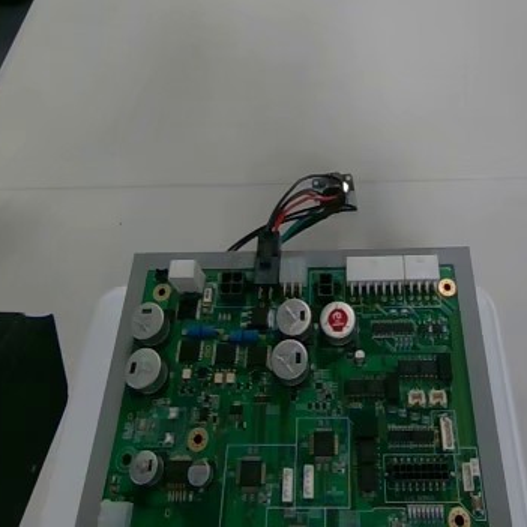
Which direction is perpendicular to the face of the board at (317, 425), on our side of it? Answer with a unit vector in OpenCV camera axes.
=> x=-0.17, y=-0.33, z=-0.93
